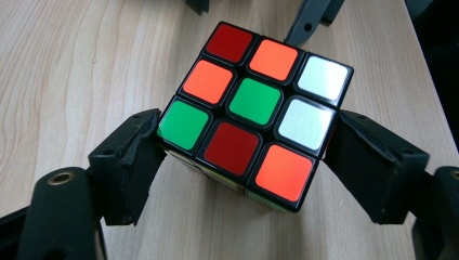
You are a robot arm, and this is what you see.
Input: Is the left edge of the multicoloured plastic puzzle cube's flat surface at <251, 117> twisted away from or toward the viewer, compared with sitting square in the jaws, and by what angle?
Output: 4° away
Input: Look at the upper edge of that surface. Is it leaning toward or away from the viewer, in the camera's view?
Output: away
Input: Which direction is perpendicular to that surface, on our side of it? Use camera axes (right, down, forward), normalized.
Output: [-0.07, -0.32, -0.94]
